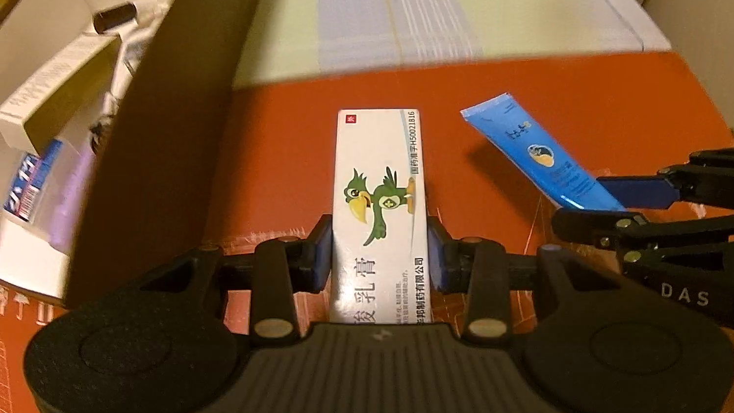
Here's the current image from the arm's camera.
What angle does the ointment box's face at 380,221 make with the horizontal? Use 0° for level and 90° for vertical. 4°
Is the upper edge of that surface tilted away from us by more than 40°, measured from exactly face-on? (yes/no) no
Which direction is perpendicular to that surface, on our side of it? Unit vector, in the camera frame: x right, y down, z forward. (-0.02, -0.32, -0.95)
